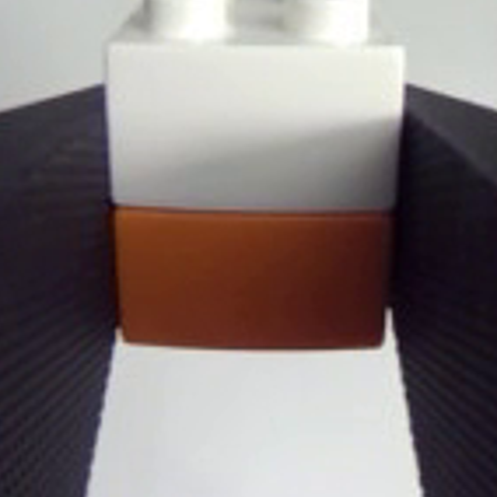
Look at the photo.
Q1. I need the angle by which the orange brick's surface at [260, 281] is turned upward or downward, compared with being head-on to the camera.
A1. 33° downward

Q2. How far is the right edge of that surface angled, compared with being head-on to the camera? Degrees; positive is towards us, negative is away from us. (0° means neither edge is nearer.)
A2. 0

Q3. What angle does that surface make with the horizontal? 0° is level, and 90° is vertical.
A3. 48°

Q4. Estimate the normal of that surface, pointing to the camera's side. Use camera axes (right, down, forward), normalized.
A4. x=-0.02, y=0.51, z=-0.86

